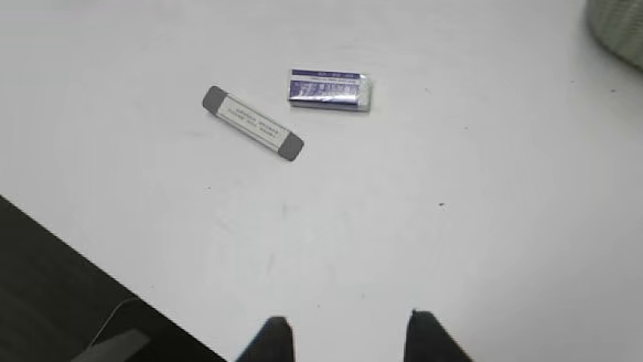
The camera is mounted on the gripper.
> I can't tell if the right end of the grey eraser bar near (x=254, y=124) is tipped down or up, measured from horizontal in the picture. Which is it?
down
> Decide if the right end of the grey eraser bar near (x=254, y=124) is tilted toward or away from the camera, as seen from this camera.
toward
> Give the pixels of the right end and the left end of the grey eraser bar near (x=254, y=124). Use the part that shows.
(x=299, y=152) and (x=206, y=94)
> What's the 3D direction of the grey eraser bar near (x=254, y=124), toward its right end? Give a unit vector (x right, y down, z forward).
(0.83, 0.51, -0.23)
